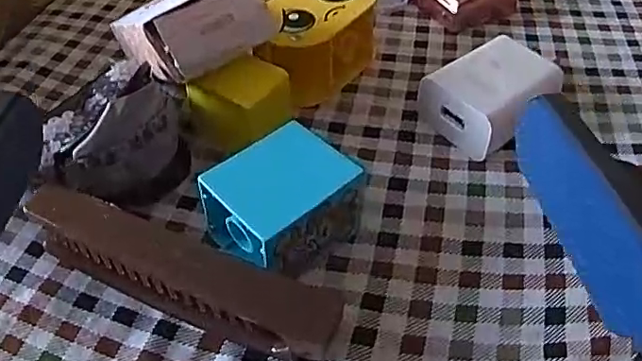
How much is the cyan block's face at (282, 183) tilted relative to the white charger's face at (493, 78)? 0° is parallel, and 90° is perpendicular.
2°
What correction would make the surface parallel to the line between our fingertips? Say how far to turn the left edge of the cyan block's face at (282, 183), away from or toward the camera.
turn it toward the camera by 3°
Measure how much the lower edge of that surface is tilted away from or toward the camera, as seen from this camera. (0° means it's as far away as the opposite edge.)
toward the camera by 40°
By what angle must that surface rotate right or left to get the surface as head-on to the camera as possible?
turn it right by 3°
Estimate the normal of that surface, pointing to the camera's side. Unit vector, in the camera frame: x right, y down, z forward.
(0.00, -0.64, -0.77)
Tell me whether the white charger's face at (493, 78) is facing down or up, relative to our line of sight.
up
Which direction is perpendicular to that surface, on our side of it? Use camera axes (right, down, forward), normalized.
(0.00, -0.67, -0.74)
